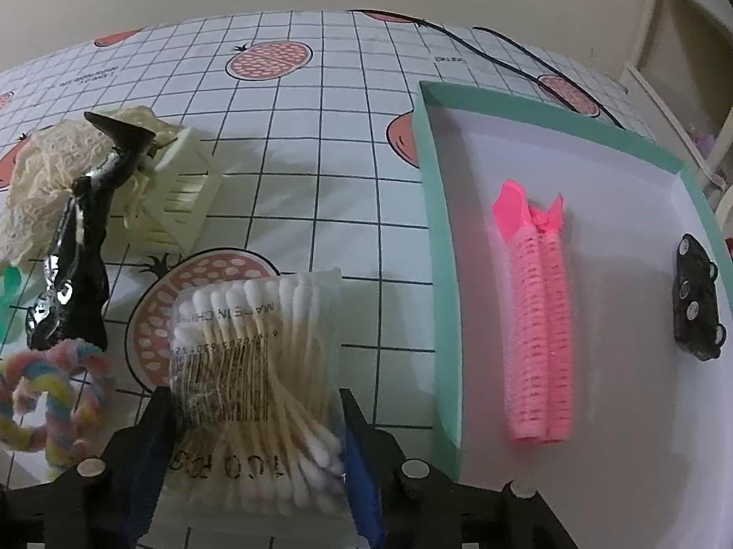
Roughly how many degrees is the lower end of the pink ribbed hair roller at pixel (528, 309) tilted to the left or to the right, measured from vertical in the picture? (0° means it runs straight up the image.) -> Right by 4°.
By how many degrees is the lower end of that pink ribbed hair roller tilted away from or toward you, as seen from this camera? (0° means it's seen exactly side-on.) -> Toward by 30°.
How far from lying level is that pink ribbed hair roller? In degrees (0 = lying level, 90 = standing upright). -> 0°.
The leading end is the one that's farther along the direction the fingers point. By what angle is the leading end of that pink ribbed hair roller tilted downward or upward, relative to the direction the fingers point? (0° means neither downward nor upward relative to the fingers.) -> Up by 50°.
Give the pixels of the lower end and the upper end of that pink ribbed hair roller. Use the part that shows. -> (526, 440) and (508, 180)
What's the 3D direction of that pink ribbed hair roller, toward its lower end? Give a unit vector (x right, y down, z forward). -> x=-0.12, y=0.84, z=-0.53
